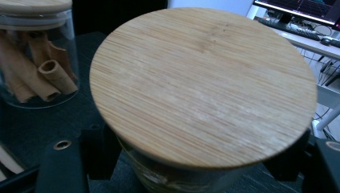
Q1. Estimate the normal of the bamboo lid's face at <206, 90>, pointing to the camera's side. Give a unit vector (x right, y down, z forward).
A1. x=0.01, y=-0.58, z=-0.81

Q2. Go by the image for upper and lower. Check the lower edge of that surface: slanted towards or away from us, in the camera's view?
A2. Towards us.

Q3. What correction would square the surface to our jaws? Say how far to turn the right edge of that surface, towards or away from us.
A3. 0 degrees.

